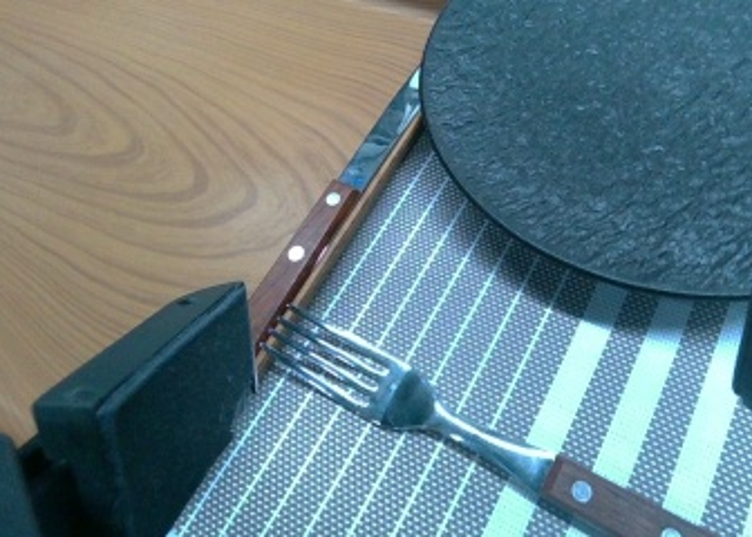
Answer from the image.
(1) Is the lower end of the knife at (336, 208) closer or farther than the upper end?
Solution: closer
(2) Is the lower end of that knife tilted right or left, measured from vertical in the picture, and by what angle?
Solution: 36° left
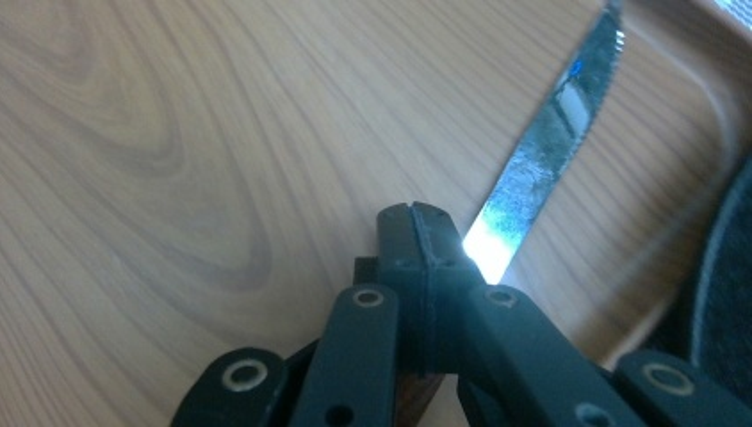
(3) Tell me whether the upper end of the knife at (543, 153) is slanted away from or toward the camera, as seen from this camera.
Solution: away from the camera
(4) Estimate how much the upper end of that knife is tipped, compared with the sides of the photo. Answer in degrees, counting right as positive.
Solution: 30
